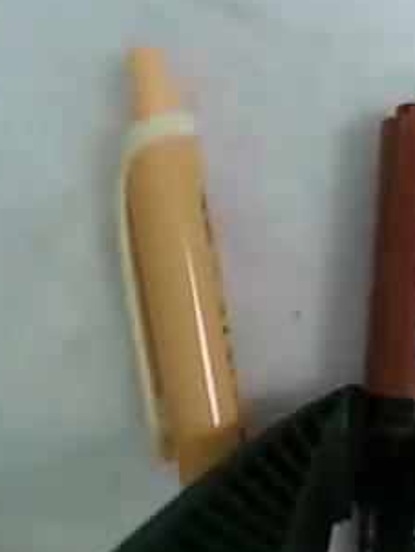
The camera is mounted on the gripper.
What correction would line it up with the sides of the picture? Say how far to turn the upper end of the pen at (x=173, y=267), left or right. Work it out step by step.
Ends: upper (x=148, y=48); lower (x=197, y=481)
Result: Turn it 6 degrees right
